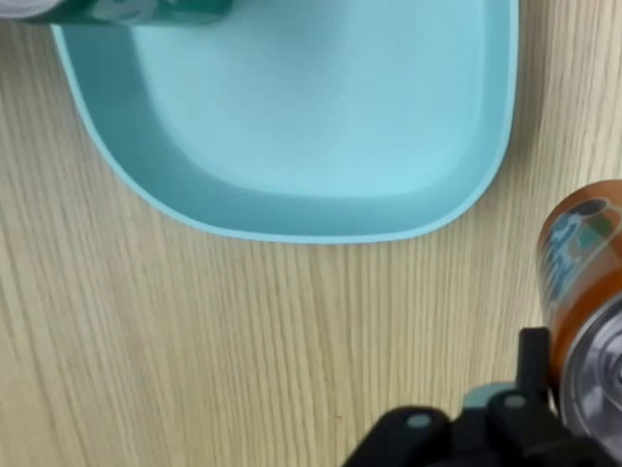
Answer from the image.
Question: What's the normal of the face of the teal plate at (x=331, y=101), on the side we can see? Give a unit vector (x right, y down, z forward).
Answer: [-0.26, 0.30, -0.92]

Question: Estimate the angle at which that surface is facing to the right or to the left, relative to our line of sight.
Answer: Left by 14°

